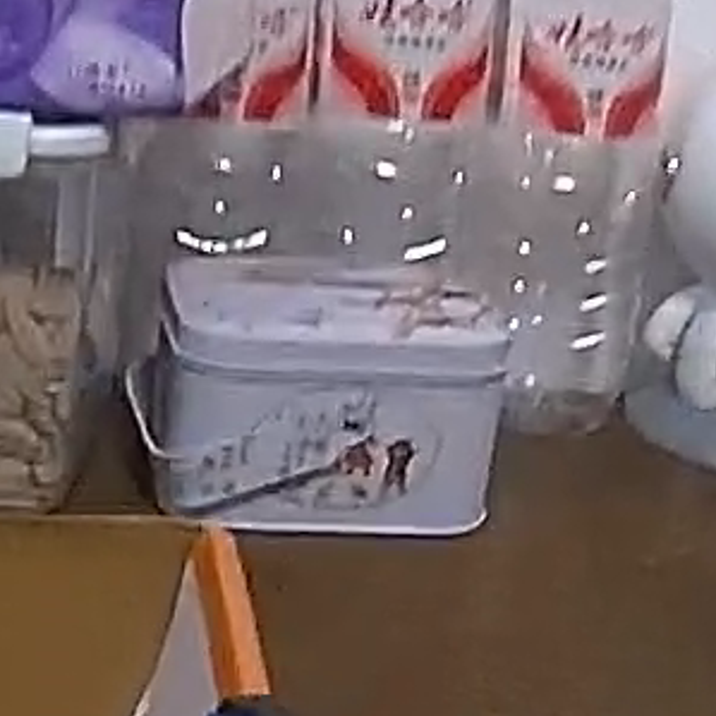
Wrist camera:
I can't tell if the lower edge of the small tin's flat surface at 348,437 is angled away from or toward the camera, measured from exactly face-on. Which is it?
Away from the camera.

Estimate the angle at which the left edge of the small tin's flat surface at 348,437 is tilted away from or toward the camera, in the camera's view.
Toward the camera by 14 deg.

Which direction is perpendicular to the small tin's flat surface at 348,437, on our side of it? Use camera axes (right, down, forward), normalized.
x=0.24, y=0.28, z=-0.93

